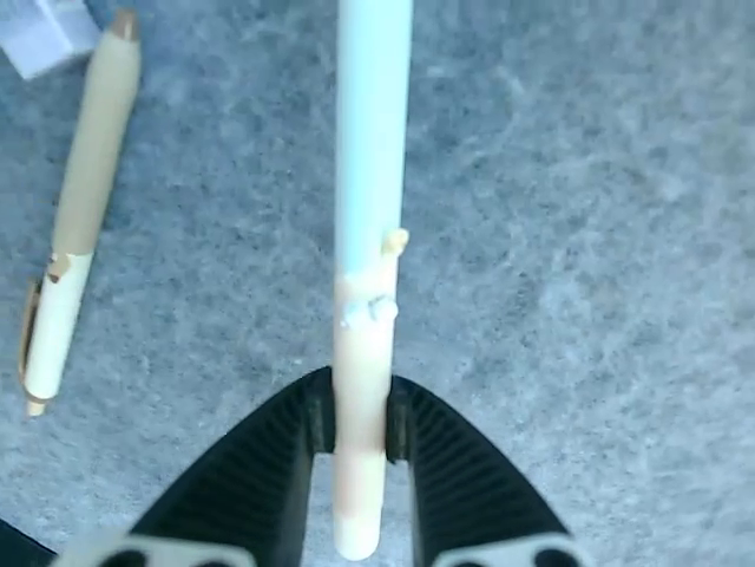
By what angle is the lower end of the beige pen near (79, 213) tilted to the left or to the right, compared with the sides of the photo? To the left by 14°
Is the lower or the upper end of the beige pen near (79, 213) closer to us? The upper end
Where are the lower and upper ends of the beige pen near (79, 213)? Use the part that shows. (29, 415) and (130, 13)
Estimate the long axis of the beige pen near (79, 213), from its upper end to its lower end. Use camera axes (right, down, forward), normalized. (-0.47, 0.73, 0.50)
